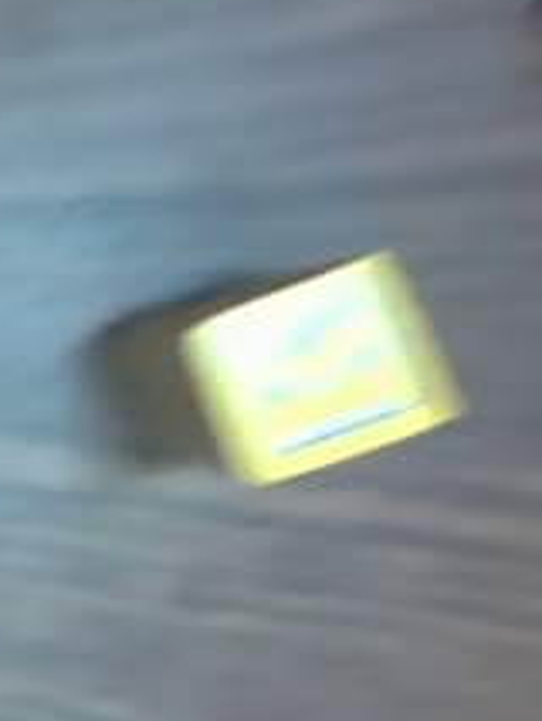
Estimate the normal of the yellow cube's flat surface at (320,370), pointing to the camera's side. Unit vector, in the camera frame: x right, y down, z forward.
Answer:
x=0.46, y=-0.01, z=-0.89
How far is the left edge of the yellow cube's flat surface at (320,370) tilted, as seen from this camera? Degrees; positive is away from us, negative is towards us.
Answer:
-29
